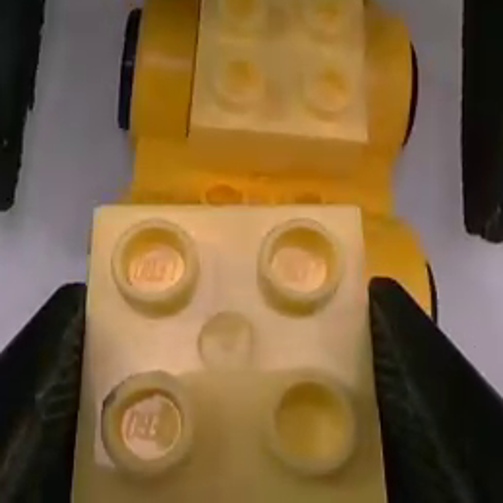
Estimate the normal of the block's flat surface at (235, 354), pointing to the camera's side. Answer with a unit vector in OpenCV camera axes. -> x=0.09, y=-0.19, z=-0.98
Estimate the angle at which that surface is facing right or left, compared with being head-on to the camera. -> Right by 4°.
